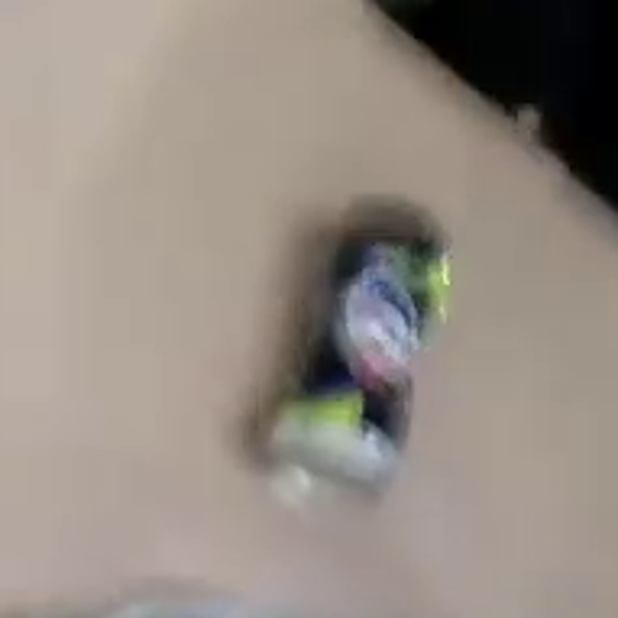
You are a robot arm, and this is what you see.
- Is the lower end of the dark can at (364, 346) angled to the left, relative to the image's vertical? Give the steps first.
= Ends: lower (326, 487); upper (408, 207)
Result: yes
